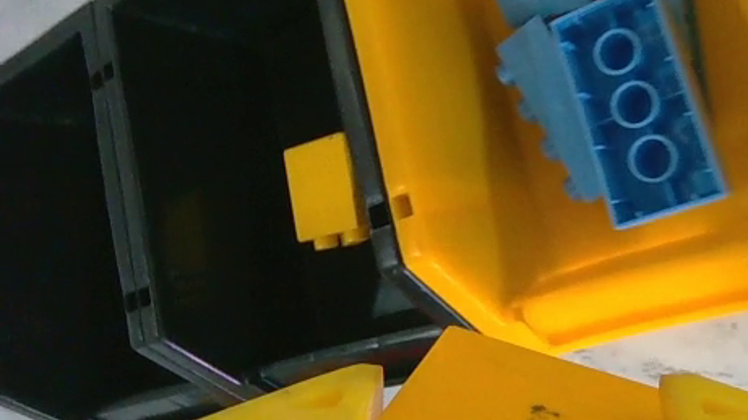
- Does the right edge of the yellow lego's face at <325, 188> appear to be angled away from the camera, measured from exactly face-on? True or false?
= false
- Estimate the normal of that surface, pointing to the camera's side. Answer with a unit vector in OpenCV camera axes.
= [-0.61, 0.05, -0.79]
